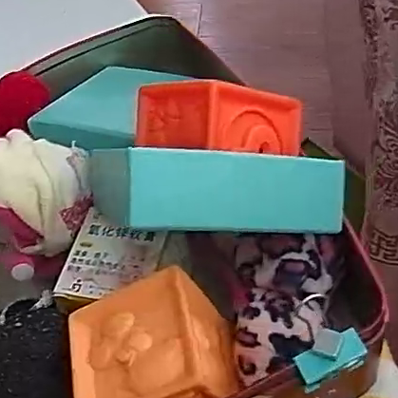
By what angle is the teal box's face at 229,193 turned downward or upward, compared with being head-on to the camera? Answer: 3 degrees down
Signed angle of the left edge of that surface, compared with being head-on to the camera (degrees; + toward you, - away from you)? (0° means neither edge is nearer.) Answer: 22
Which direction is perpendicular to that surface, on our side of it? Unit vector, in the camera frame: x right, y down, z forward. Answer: x=0.33, y=0.05, z=-0.94
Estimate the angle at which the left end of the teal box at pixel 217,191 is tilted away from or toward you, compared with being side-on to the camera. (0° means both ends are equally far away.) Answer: 20 degrees toward
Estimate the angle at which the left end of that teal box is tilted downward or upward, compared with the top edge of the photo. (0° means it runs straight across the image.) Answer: 2 degrees up
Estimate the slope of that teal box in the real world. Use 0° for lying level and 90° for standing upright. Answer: 24 degrees
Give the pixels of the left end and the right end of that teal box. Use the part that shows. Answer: 88,189 and 344,198
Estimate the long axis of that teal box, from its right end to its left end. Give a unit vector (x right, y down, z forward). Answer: x=-0.95, y=-0.01, z=-0.30
